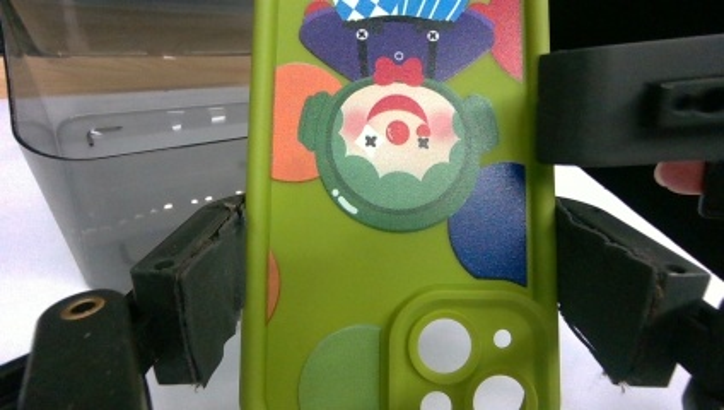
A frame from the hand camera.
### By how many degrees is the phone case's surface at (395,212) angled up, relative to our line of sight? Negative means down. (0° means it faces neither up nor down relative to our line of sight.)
4

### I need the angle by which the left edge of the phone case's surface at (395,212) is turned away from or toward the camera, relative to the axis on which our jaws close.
toward by 1°

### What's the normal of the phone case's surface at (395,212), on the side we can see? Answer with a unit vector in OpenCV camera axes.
[0.02, -0.10, -1.00]

